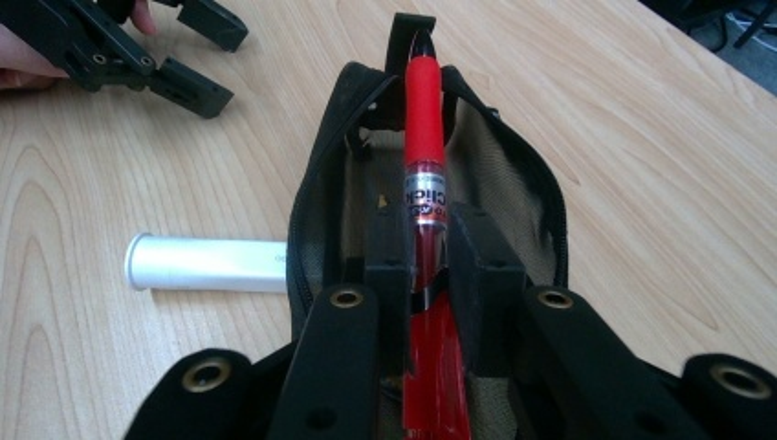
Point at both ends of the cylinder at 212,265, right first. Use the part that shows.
288,267 and 124,262
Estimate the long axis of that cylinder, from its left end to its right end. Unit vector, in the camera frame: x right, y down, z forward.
x=1.00, y=0.04, z=0.09
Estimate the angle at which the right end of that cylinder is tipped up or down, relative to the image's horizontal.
2° down.
